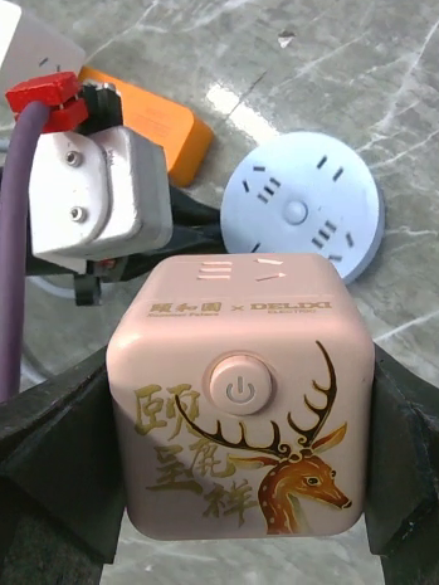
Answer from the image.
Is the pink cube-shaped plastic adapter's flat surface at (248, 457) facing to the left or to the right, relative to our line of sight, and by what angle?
1° left
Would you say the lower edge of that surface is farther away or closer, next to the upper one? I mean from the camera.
Farther away
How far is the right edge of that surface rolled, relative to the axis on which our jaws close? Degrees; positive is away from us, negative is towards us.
1
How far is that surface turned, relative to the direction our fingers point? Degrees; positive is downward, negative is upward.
-36
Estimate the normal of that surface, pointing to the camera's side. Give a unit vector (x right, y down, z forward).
(-0.07, 0.26, -0.96)
